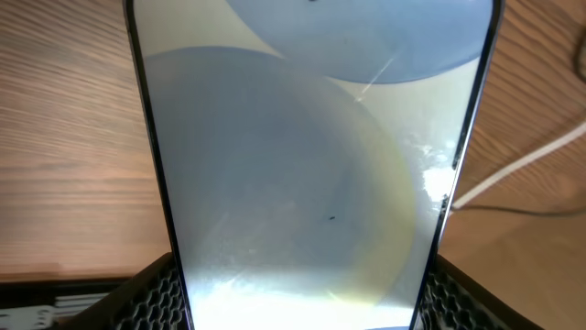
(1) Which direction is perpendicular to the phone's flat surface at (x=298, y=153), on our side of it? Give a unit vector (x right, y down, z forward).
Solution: [-0.02, 0.41, -0.91]
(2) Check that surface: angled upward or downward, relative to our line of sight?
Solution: Down.
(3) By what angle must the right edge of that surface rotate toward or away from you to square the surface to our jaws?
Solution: Turn it 1° away from me.
